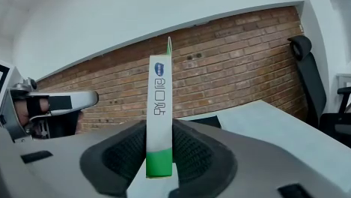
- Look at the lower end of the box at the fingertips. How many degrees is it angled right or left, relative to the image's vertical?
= 2 degrees left
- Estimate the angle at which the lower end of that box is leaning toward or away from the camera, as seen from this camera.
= 5 degrees toward the camera
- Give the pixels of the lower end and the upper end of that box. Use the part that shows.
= 157,177 and 161,38
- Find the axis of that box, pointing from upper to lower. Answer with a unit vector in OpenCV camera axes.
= [0.01, 0.99, -0.11]
